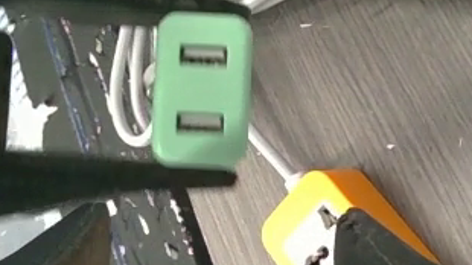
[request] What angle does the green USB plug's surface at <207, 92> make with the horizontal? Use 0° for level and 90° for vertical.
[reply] 42°.
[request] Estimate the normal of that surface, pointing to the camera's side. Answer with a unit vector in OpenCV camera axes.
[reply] x=0.02, y=0.01, z=-1.00
